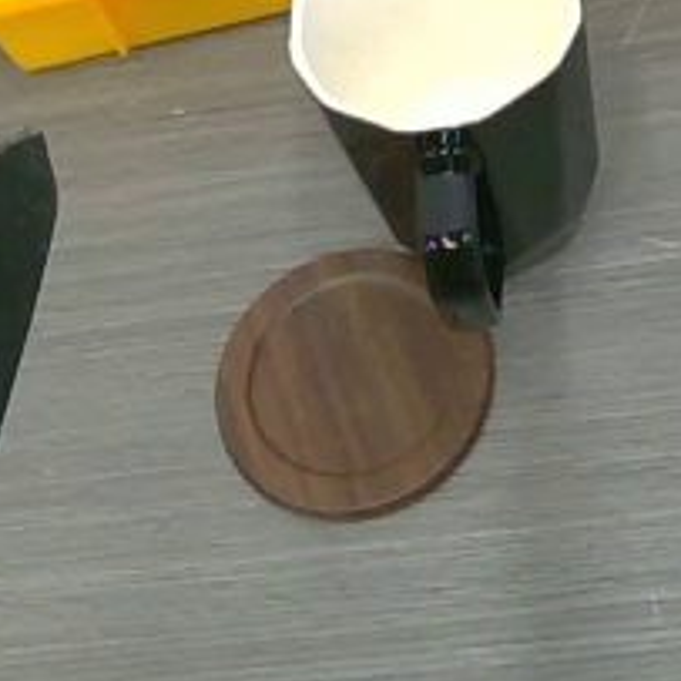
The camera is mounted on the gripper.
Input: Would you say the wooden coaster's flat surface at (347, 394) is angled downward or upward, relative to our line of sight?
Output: upward
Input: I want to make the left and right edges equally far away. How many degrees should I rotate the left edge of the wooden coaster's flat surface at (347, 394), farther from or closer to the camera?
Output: turn it closer to the camera by 16°
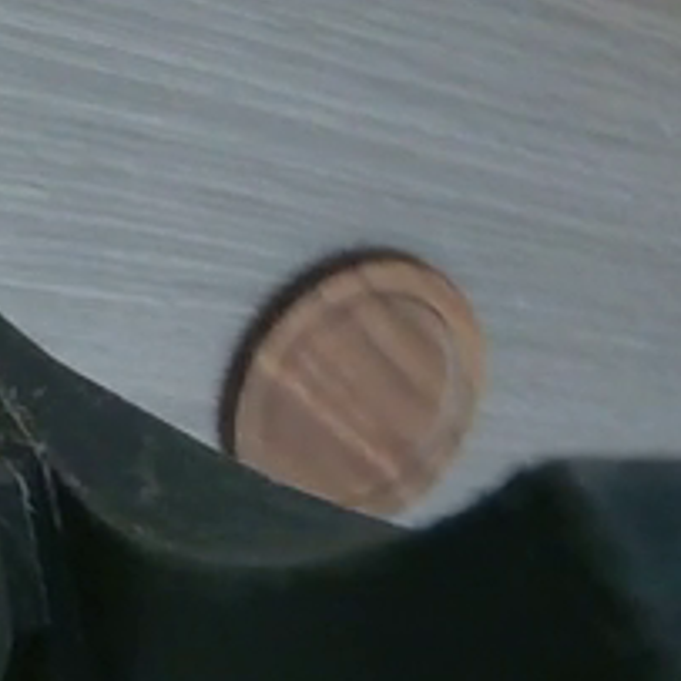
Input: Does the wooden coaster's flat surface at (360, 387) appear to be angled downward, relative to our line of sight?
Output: yes
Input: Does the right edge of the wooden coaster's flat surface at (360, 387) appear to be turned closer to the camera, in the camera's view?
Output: no
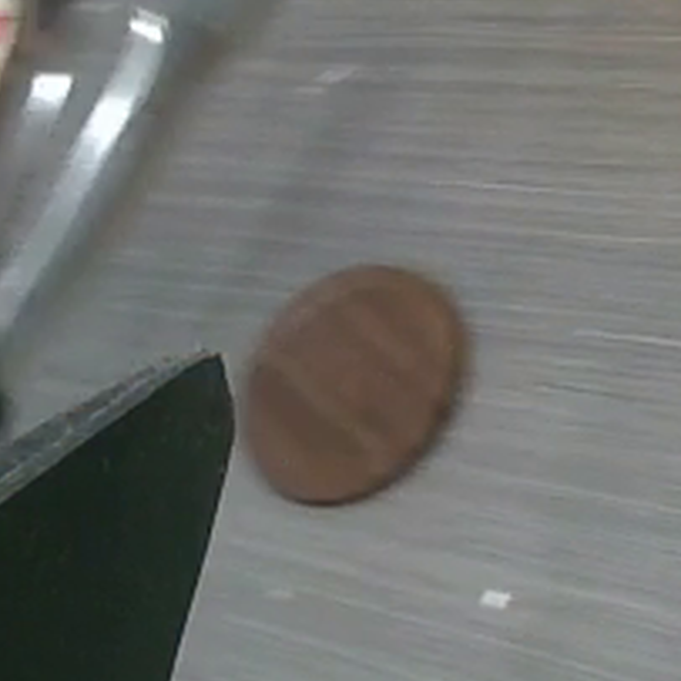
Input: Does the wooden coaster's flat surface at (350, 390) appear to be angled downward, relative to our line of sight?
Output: no
